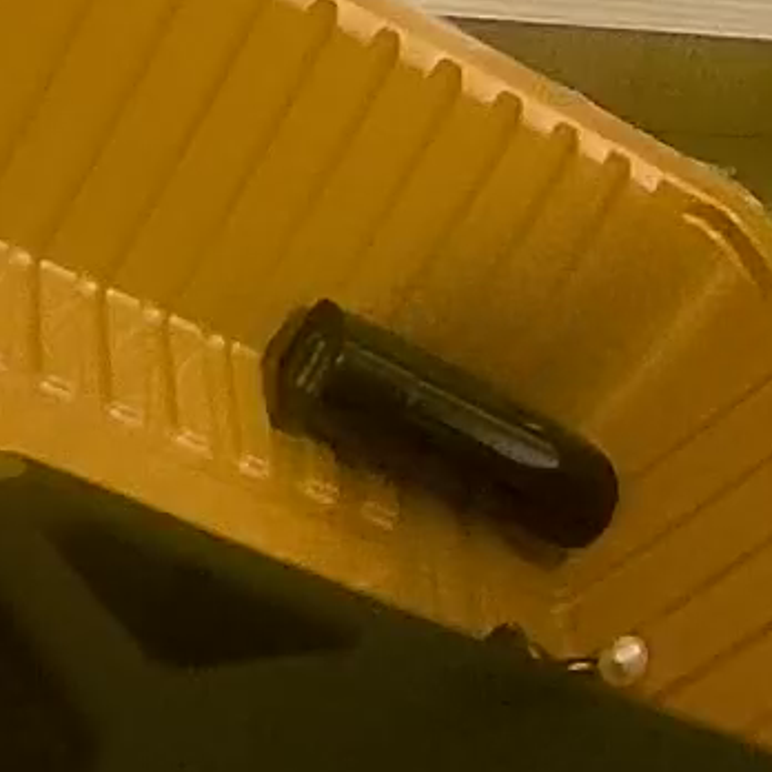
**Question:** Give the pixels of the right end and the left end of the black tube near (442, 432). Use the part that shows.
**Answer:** (611, 524) and (271, 340)

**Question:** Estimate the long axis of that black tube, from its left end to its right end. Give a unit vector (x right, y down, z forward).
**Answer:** (0.82, 0.44, 0.36)

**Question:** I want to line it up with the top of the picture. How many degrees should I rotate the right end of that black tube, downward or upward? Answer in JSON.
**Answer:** {"turn": "up", "degrees": 29}

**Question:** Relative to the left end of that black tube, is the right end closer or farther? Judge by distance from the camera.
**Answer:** Farther.

